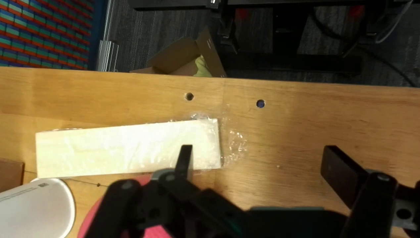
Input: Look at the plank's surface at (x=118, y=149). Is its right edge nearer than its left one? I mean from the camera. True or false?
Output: True
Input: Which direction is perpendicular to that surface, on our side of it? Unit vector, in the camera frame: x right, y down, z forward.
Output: x=-0.16, y=0.00, z=-0.99
